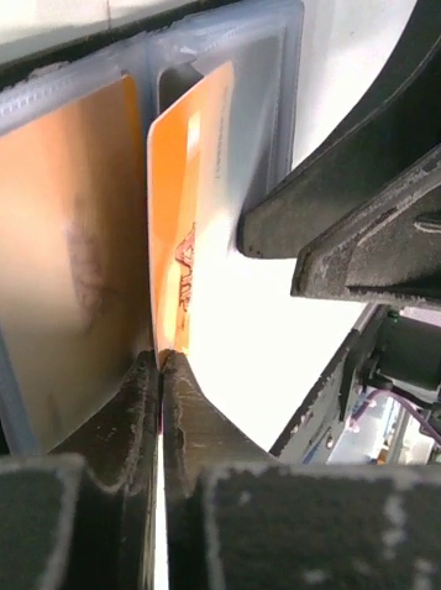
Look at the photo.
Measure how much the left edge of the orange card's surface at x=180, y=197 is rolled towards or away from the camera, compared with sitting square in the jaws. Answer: Towards by 60 degrees
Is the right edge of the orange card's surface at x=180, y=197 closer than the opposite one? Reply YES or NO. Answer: NO
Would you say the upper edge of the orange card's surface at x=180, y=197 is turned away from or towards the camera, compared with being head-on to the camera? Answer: Towards
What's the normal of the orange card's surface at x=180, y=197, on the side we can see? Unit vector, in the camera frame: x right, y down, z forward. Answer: x=0.91, y=0.22, z=-0.36
